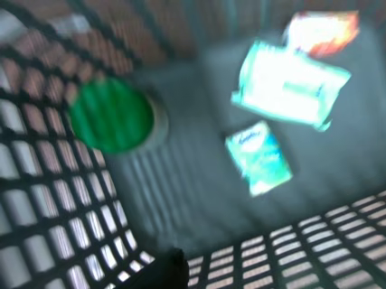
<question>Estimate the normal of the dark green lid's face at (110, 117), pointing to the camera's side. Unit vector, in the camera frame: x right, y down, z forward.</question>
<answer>[-0.15, -0.02, -0.99]</answer>
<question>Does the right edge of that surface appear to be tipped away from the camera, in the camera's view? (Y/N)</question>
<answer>N</answer>
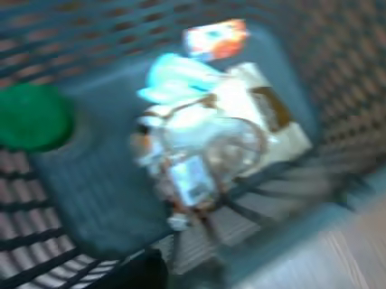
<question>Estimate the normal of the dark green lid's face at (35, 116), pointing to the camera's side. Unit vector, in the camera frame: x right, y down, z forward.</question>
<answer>[0.07, -0.16, -0.98]</answer>
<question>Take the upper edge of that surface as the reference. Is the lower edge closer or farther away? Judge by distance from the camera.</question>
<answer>Closer</answer>
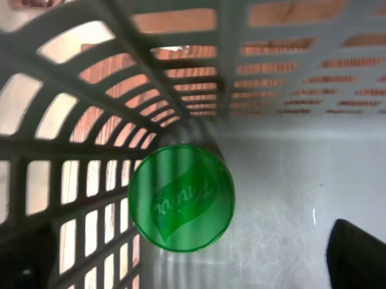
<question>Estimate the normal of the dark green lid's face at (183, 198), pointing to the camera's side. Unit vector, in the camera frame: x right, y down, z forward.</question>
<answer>[-0.08, -0.03, -1.00]</answer>
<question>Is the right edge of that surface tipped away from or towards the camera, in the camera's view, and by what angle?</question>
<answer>Towards the camera by 7°</answer>
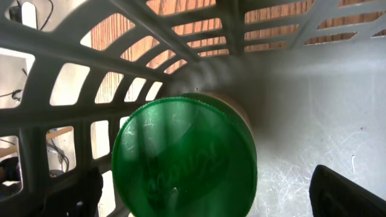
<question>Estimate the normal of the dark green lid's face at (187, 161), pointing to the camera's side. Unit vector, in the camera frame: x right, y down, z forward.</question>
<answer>[-0.22, 0.08, -0.97]</answer>
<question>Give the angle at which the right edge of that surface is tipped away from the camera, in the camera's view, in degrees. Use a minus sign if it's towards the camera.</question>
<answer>-15</answer>
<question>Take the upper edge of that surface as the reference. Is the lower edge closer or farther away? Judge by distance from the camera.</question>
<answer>Farther away</answer>
